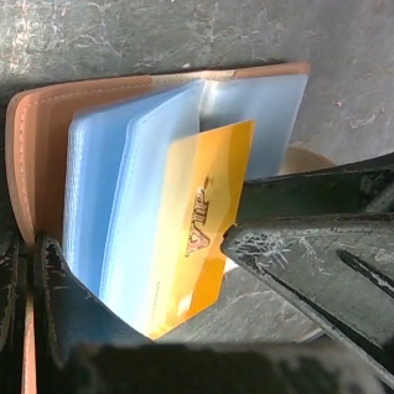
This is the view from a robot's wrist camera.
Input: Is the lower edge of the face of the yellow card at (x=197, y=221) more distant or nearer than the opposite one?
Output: More distant.
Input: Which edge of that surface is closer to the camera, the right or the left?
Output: Left.
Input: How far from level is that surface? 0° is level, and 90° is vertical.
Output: 4°.
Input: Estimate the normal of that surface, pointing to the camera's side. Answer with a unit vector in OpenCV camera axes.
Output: x=0.81, y=0.33, z=-0.48
